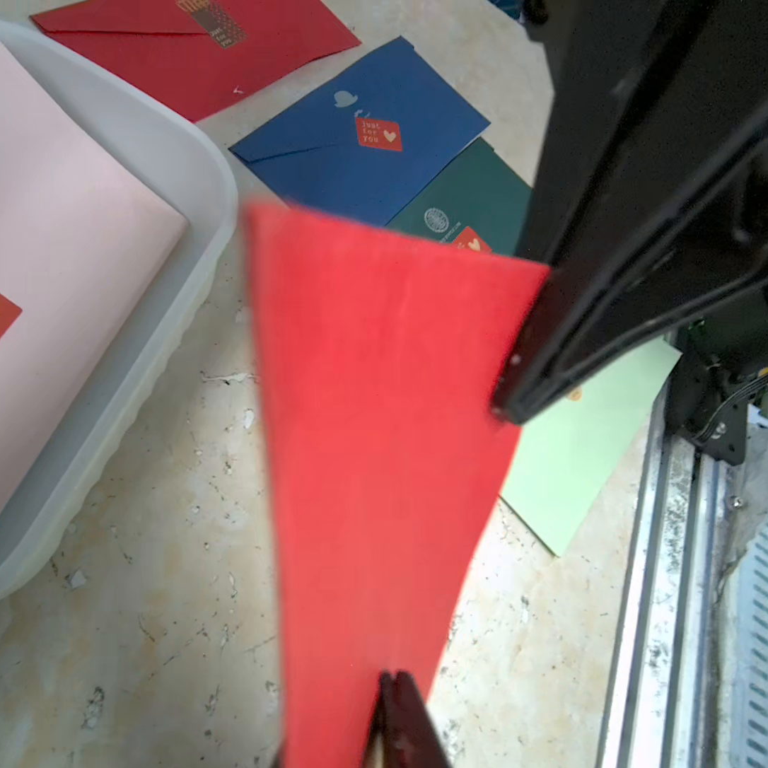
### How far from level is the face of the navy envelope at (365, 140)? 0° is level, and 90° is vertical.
0°

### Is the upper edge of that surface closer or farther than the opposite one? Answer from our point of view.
Farther

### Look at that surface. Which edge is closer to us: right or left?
The left edge

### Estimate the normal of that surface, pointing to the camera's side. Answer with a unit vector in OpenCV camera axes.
[0.34, -0.41, -0.85]

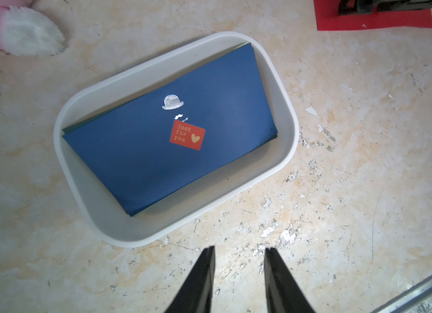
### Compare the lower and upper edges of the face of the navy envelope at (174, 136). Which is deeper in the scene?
The lower edge

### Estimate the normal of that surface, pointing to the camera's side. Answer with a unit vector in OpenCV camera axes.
[0.15, 0.32, -0.94]

